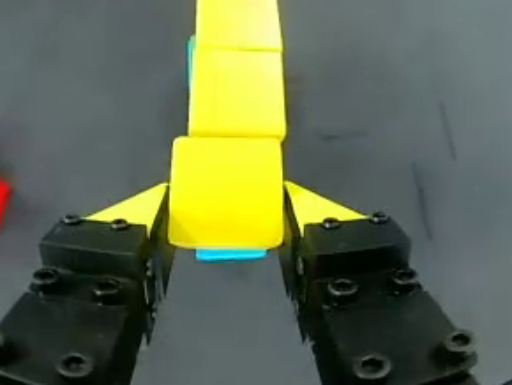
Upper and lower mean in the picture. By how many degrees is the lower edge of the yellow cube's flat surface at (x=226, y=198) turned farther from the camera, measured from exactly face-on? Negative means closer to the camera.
1
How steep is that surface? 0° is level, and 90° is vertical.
11 deg
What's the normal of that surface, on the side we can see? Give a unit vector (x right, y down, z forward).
(0.08, 0.00, -1.00)
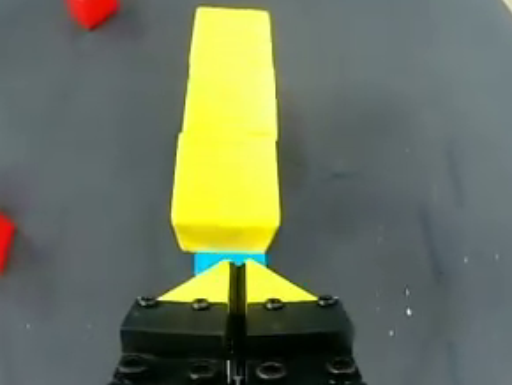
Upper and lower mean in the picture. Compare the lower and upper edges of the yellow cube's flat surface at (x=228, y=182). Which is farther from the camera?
upper
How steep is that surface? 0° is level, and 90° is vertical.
4 deg
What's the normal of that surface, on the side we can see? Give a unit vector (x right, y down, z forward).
(0.07, -0.33, -0.94)
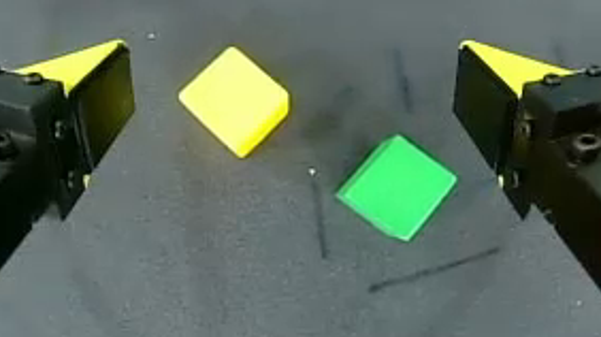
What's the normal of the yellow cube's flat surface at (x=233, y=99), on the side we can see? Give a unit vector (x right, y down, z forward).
(0.00, -0.07, -1.00)
